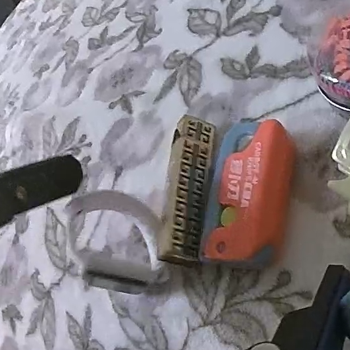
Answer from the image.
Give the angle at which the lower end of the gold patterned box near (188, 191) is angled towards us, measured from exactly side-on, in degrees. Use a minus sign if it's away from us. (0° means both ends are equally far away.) 34
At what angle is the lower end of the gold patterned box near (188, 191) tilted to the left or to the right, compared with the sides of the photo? to the left by 7 deg
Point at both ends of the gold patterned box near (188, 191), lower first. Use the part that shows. (181, 264) and (200, 117)
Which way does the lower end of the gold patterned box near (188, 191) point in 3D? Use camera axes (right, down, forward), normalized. x=-0.14, y=0.81, z=-0.57
